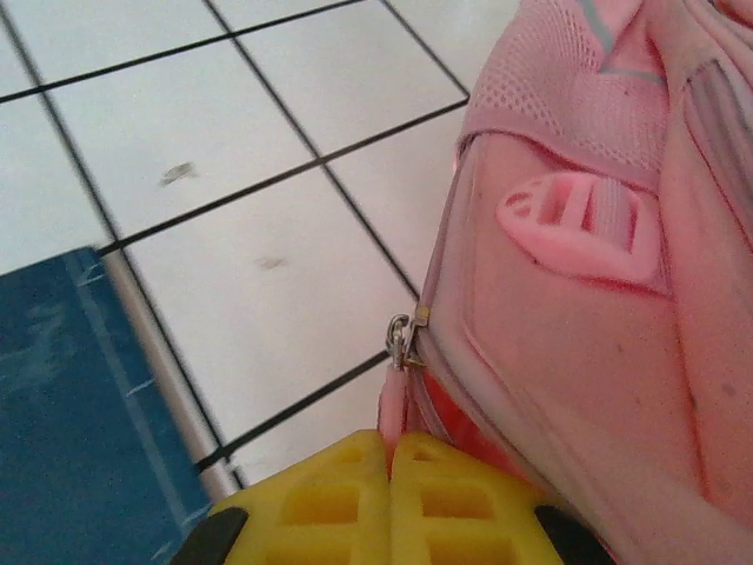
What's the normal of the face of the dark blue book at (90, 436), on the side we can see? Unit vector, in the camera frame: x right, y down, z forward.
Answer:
(0.16, -0.45, -0.88)
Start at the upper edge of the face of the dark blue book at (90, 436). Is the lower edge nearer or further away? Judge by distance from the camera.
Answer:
Nearer
